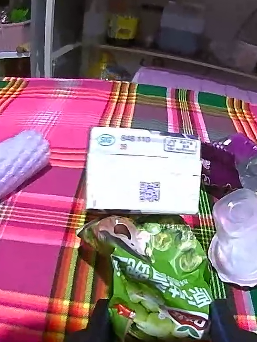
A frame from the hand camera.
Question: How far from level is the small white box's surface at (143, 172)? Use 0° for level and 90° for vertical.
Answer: 50 degrees.

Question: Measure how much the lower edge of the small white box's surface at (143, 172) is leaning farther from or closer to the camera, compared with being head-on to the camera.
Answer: Closer to the camera by 4 degrees.

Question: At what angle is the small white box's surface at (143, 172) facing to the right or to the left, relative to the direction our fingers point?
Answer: To the right by 12 degrees.

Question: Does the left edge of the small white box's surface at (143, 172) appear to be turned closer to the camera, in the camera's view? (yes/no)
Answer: Yes.

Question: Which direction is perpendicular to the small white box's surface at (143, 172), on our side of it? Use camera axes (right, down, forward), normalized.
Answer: (0.09, -0.07, -0.99)

